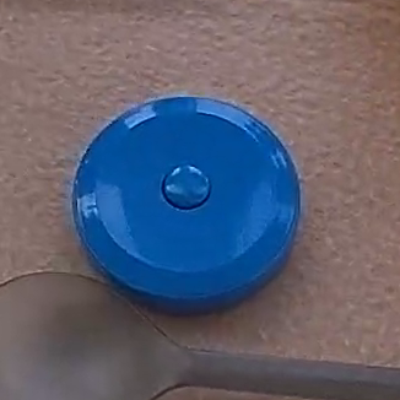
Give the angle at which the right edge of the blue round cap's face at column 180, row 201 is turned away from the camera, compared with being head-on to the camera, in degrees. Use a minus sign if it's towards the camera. -2
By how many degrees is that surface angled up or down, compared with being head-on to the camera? 25 degrees up
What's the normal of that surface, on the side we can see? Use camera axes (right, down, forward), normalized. x=0.00, y=-0.42, z=-0.91
